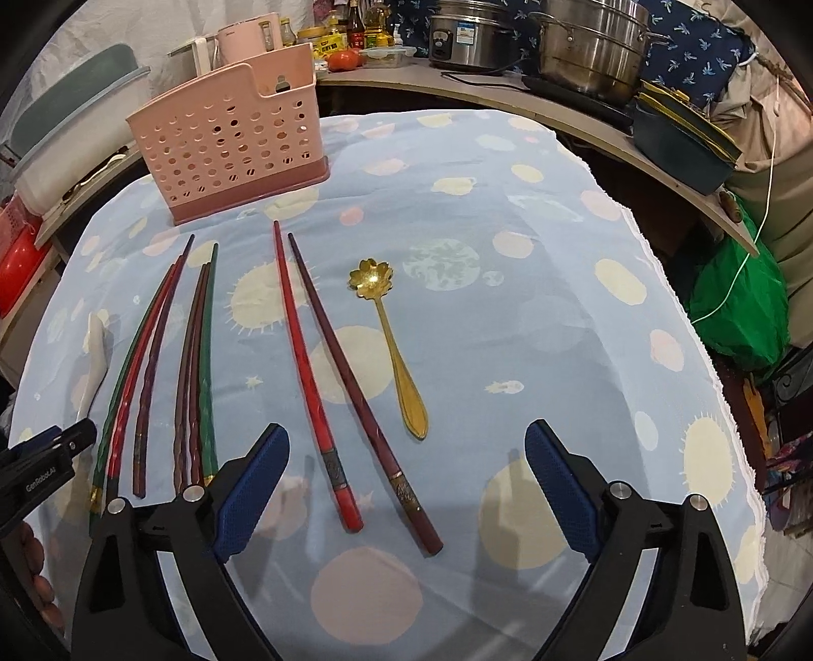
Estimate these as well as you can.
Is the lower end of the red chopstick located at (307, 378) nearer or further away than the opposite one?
nearer
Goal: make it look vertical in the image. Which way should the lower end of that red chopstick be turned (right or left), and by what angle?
turn it left by 15°
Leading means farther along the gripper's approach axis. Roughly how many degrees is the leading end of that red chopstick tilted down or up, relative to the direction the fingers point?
up by 41°
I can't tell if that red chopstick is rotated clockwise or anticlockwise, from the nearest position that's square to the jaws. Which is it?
anticlockwise
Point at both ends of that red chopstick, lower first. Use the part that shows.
(357, 531) and (275, 220)
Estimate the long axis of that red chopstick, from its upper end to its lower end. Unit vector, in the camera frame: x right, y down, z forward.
x=0.38, y=0.75, z=-0.54
